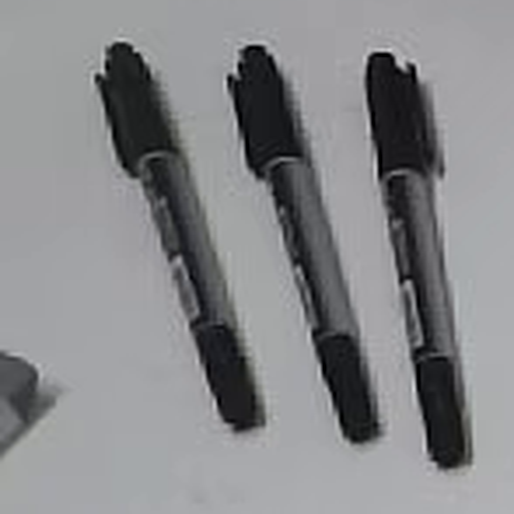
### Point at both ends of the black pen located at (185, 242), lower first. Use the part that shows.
(252, 428) and (114, 46)

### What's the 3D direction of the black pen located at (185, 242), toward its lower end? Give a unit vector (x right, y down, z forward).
[0.23, 0.68, -0.70]

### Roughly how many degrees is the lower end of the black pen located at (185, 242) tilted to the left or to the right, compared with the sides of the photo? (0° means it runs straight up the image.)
To the right by 20°

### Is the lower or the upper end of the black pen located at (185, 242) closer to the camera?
The lower end

